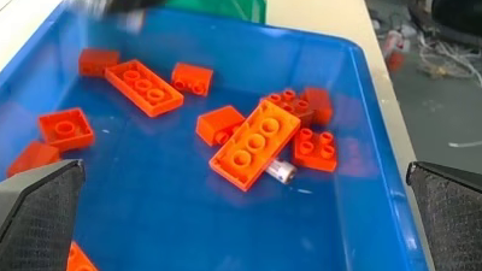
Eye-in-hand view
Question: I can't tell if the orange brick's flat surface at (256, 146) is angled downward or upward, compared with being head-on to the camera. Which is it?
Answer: Up.

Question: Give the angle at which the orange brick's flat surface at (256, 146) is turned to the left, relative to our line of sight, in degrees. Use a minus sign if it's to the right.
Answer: -2

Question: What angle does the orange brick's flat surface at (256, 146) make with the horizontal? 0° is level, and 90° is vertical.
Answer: 23°.

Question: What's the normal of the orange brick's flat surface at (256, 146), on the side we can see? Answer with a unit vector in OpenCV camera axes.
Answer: x=0.00, y=-0.49, z=-0.87

